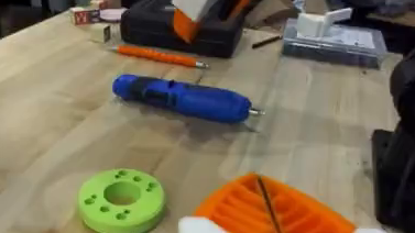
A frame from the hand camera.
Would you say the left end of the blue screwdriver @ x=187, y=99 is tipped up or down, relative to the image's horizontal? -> Up.
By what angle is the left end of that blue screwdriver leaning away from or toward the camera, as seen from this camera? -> Away from the camera by 19 deg.
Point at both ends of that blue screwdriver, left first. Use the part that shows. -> x=113, y=83 and x=263, y=114
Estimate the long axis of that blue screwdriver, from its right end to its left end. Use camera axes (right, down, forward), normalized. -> [-0.94, -0.21, 0.25]
